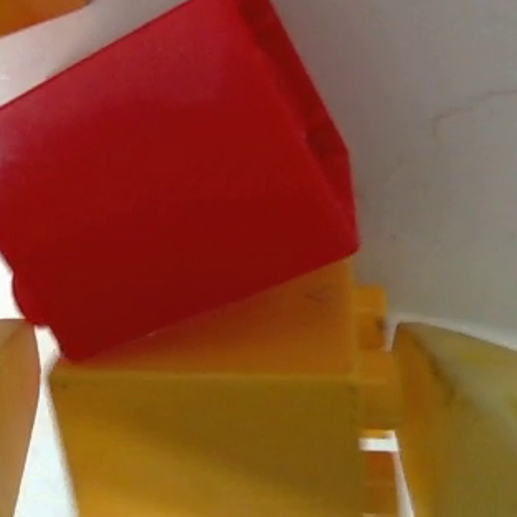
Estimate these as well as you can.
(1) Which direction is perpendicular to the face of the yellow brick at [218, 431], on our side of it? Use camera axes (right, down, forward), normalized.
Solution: [-0.05, 0.51, -0.86]
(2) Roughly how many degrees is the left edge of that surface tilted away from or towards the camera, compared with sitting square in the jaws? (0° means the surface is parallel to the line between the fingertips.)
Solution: Away from the camera by 6 deg.
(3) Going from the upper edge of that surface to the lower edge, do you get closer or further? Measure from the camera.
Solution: Further.
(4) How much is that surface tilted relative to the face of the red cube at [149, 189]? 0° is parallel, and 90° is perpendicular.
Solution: 4 deg.
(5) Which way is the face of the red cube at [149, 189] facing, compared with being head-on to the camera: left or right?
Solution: Left.
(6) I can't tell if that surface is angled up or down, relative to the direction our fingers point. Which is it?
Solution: Up.
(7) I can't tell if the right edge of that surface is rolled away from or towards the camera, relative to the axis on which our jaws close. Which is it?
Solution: Towards the camera.
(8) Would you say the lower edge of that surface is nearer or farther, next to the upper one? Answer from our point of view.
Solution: Farther.
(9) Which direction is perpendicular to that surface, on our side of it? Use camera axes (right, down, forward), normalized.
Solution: [-0.10, 0.47, -0.88]
